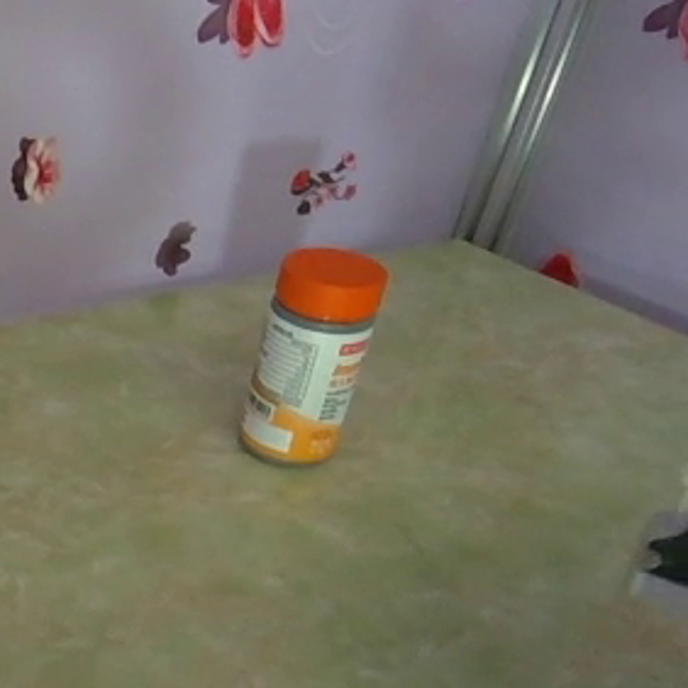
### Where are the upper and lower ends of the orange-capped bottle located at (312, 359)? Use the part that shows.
(341, 249) and (283, 464)

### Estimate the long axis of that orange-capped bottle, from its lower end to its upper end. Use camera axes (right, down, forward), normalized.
(0.22, -0.89, -0.40)

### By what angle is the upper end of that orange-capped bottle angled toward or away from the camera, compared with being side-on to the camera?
toward by 25°

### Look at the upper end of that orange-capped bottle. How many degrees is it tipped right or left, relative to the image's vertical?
right by 15°

